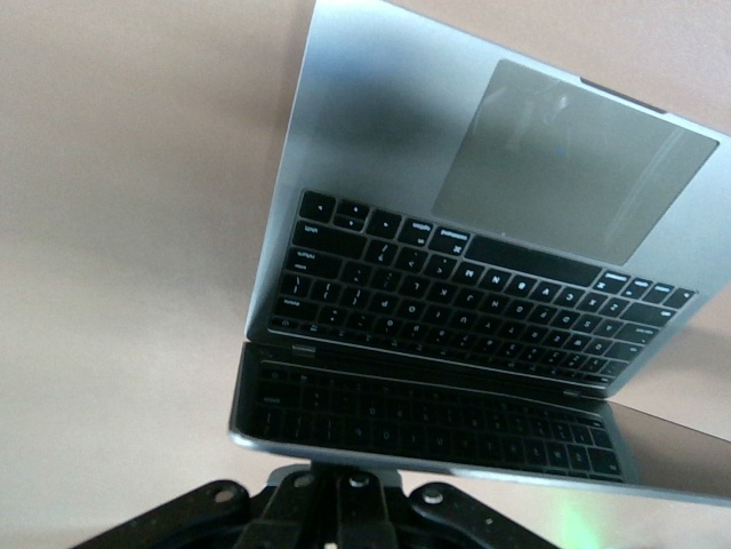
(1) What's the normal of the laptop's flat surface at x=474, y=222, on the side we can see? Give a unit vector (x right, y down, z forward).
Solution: x=0.07, y=0.60, z=-0.80
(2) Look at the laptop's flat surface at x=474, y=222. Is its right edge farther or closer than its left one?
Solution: Farther.
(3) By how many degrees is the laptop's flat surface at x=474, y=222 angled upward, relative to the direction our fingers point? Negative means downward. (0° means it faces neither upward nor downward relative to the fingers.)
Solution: -32
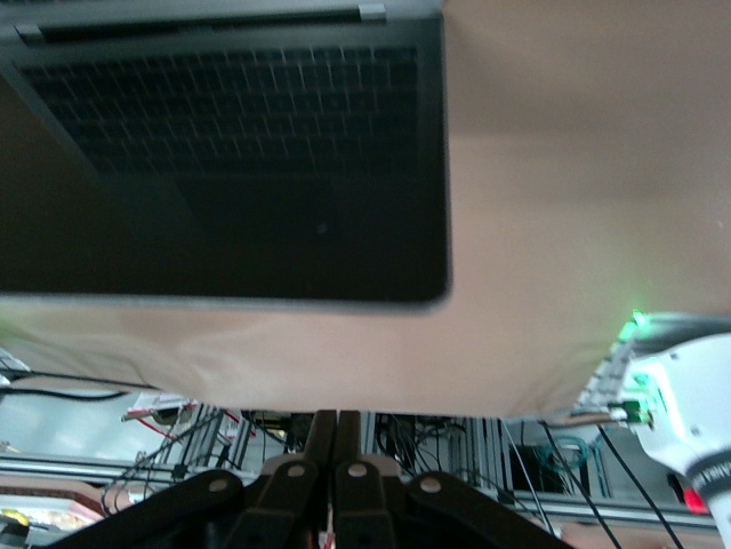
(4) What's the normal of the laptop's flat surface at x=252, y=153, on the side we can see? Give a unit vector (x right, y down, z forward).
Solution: x=-0.10, y=-0.63, z=-0.77
